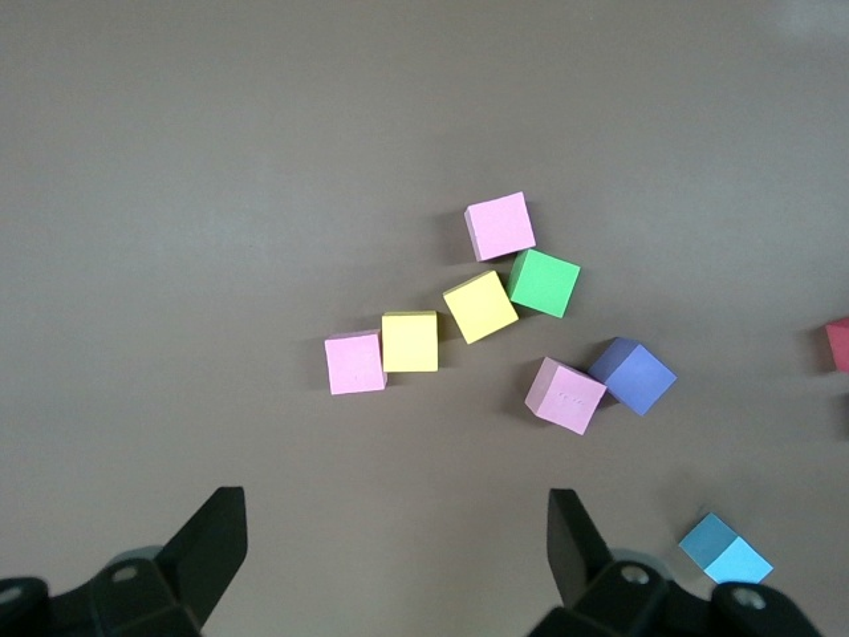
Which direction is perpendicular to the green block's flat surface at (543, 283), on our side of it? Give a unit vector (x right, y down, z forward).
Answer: (0.01, 0.10, -0.99)
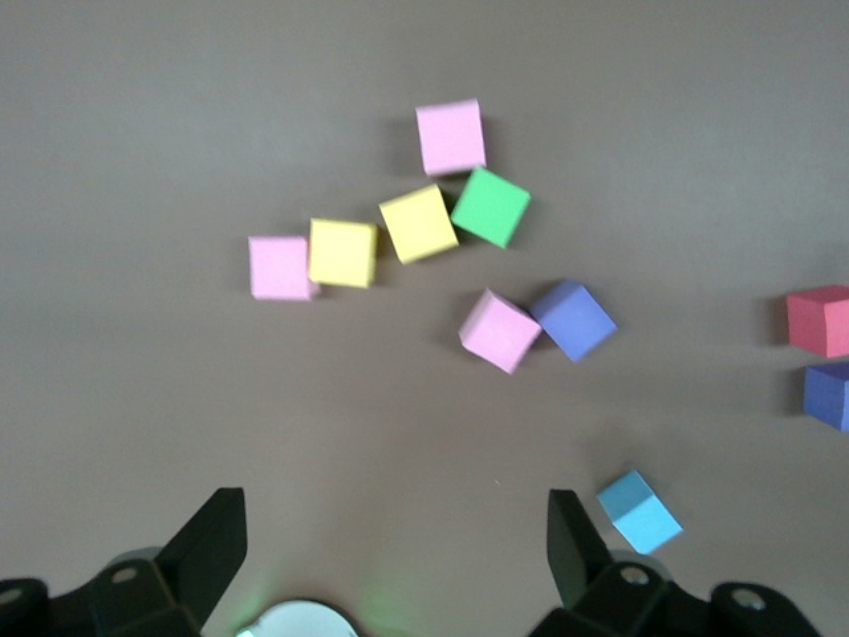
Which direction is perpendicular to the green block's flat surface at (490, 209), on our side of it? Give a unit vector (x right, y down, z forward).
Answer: (-0.02, 0.21, -0.98)
